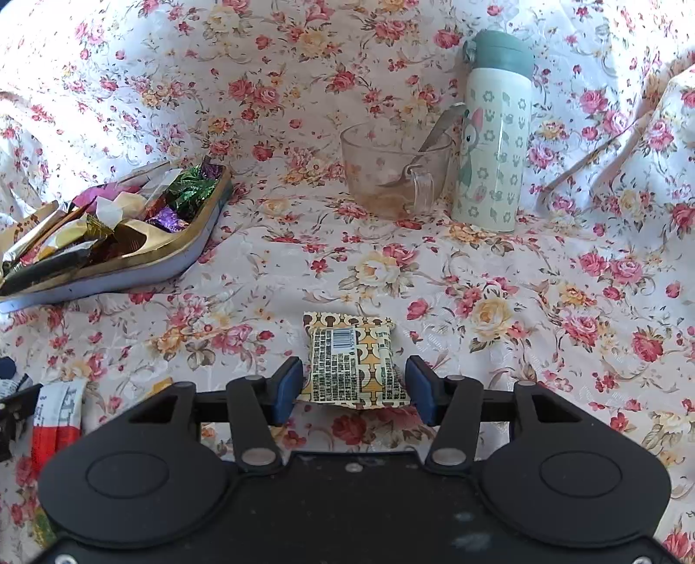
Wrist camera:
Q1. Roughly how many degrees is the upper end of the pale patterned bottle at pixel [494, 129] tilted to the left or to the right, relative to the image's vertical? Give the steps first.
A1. Ends: upper [497, 31]; lower [482, 229]
Result: to the right by 5 degrees

